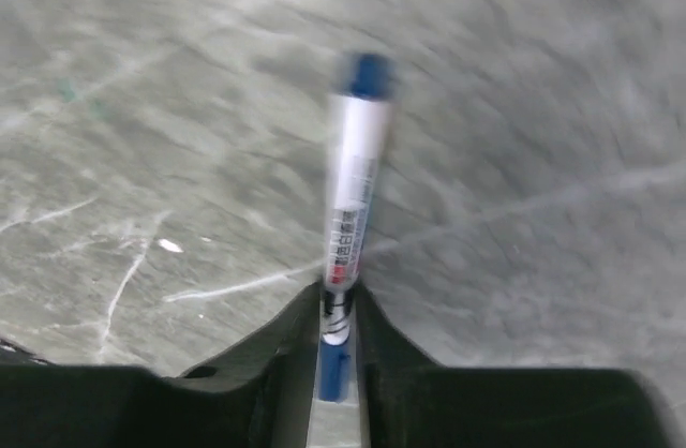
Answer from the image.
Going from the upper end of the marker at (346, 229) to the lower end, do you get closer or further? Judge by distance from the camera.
further

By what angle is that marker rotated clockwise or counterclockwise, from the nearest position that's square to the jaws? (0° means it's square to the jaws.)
7 degrees CW

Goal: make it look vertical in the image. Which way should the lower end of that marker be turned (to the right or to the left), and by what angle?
turn it 7 degrees right

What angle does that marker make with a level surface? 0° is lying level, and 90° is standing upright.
4 degrees

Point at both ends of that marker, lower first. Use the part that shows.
(325, 400) and (368, 53)

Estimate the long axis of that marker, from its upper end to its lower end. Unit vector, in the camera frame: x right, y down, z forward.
(-0.10, 0.82, 0.57)

